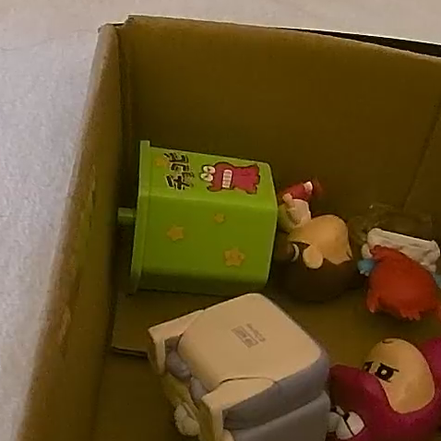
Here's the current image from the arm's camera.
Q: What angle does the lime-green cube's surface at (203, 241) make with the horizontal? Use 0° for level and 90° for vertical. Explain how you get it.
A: Normal (right, down, forward): x=0.16, y=0.29, z=-0.94
Up: x=0.07, y=-0.66, z=-0.75
Result: 58°
